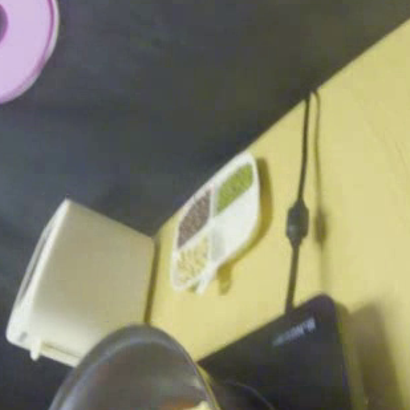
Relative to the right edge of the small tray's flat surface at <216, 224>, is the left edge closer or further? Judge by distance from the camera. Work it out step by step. Normal (right, down, forward): x=-0.81, y=-0.46, z=-0.36
Result: Further
